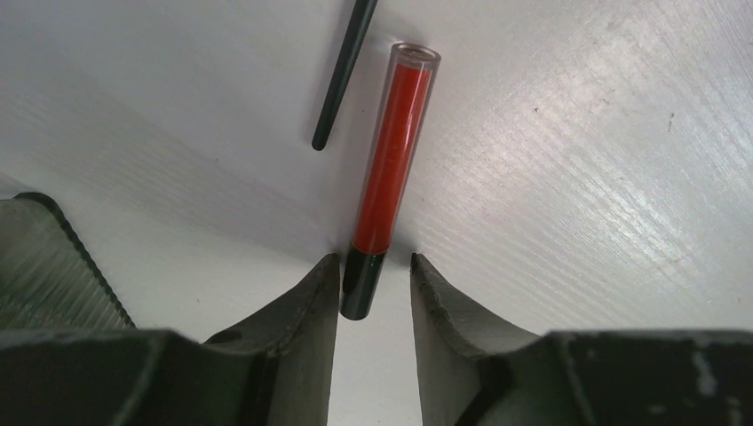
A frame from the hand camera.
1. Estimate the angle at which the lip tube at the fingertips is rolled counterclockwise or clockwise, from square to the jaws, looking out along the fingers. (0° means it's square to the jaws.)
12° clockwise
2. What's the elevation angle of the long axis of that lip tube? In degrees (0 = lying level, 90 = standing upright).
2°
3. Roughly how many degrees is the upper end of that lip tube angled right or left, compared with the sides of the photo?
14° right
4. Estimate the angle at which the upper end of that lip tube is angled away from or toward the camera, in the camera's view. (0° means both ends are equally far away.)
36° toward
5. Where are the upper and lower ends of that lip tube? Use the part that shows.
column 420, row 45 and column 350, row 319
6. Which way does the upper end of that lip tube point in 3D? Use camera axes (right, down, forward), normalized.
(0.20, -0.79, -0.58)
